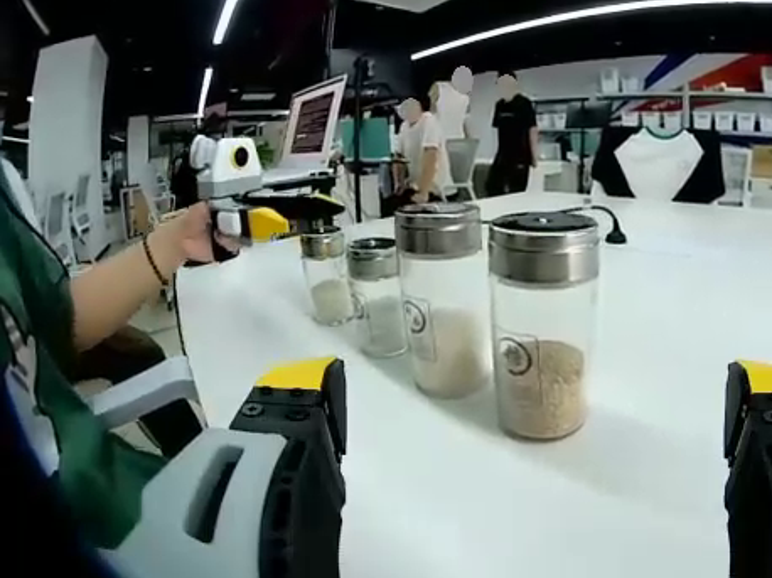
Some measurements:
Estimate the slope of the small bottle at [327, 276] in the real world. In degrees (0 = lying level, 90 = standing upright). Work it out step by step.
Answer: Ends: upper [318, 227]; lower [338, 325]
Axis, lower to upper (right, down, forward): x=-0.14, y=-0.92, z=-0.36
Up: x=-0.11, y=-0.93, z=-0.36
Result: 88°.
